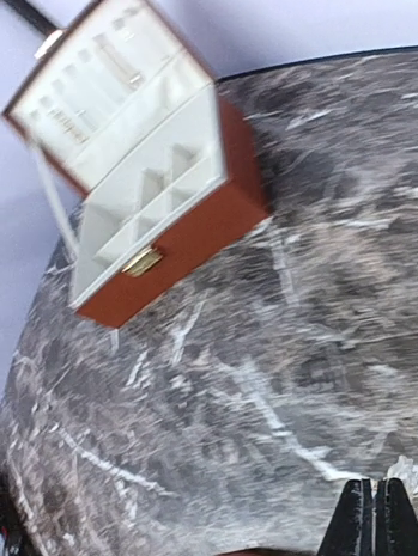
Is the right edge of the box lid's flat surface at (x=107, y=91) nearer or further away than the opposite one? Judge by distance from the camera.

Nearer.

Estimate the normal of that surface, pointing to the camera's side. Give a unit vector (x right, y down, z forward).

x=-0.09, y=0.63, z=-0.77

